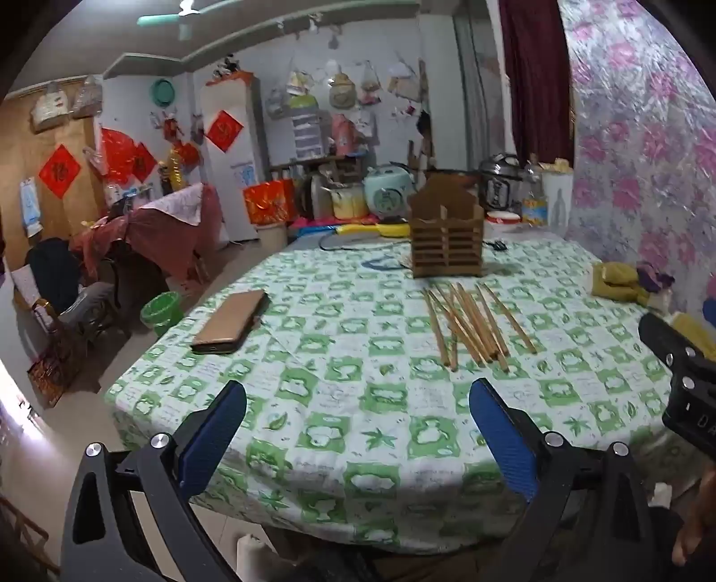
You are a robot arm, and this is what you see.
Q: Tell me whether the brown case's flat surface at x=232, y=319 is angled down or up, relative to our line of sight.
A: Up
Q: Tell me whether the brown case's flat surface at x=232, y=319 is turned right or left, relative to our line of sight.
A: Left
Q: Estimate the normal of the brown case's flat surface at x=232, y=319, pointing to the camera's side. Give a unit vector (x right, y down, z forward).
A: (-0.10, -0.90, -0.42)
